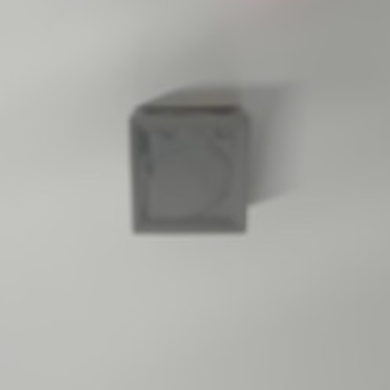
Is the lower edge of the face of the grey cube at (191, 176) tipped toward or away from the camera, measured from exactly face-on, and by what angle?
Away by 6°
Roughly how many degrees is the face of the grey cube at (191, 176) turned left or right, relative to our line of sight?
Right by 1°
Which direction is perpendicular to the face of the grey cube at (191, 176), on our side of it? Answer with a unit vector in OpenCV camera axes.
[0.03, 0.13, -0.99]
